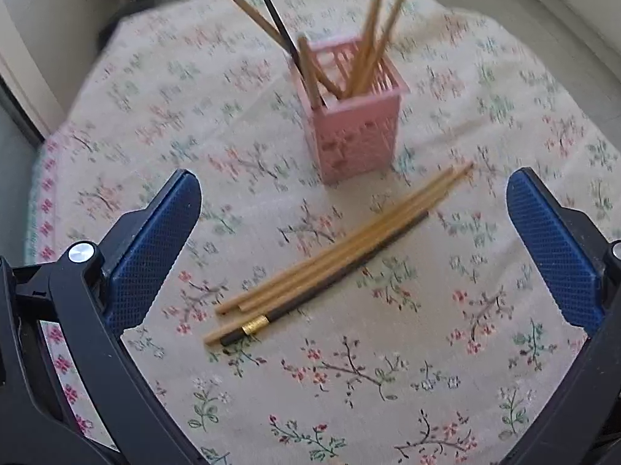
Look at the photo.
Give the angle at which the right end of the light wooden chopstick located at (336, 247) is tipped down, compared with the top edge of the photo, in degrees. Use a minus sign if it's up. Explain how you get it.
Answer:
Ends: right (451, 170); left (214, 312)
Result: -31
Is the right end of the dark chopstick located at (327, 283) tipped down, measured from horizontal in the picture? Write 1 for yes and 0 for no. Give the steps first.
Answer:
Ends: right (428, 210); left (219, 344)
Result: 0
